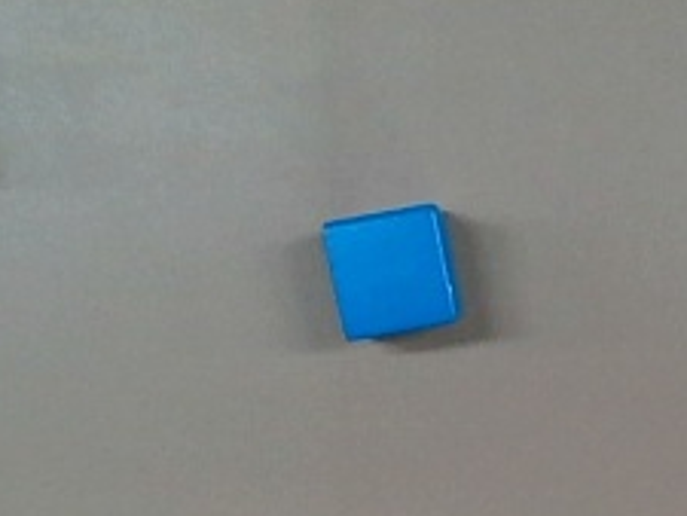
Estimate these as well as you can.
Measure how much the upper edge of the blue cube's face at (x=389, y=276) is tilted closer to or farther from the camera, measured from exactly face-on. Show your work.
Normal (right, down, forward): (-0.18, 0.00, -0.98)
Result: 0°

